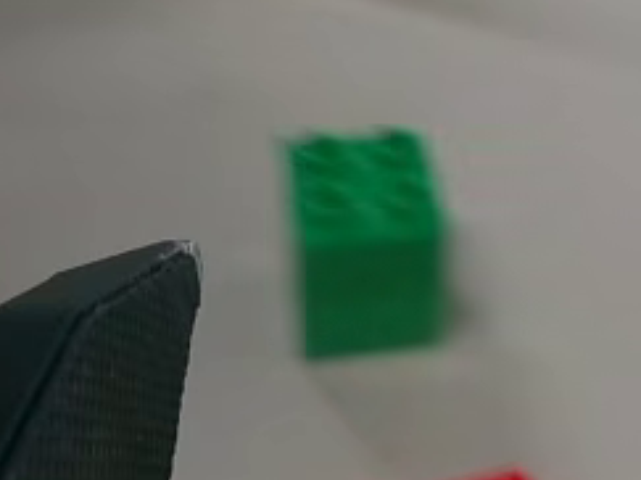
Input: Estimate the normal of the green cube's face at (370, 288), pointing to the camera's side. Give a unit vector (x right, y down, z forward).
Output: [0.14, 0.68, -0.72]
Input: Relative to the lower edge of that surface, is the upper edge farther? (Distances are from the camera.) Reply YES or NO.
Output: NO
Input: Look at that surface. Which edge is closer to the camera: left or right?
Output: left
